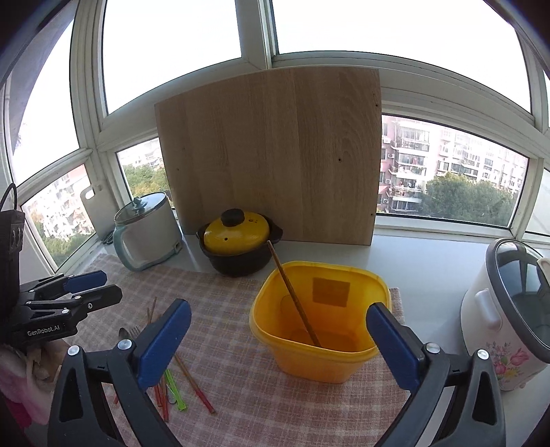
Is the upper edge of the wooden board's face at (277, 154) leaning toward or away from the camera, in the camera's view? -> toward the camera
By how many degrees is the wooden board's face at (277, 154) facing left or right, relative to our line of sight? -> 14 degrees left
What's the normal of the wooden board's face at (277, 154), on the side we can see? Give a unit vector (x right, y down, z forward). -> [-0.25, 0.47, -0.85]
